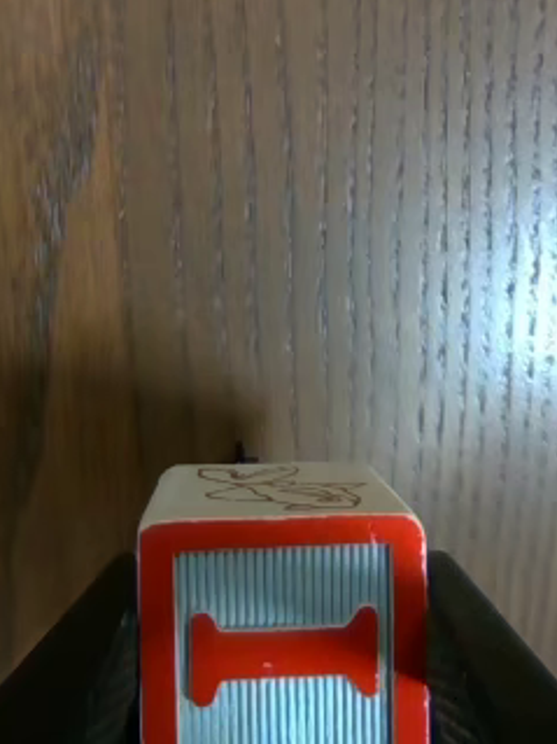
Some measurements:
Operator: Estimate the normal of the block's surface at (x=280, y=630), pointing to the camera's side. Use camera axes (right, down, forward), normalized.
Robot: [0.09, 0.06, -0.99]
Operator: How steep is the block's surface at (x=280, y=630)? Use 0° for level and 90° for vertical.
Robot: 14 deg
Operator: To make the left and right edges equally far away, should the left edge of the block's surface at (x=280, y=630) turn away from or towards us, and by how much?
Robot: turn it away from us by 6 deg
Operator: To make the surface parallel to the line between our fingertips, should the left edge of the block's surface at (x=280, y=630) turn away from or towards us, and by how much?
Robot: turn it away from us by 5 deg
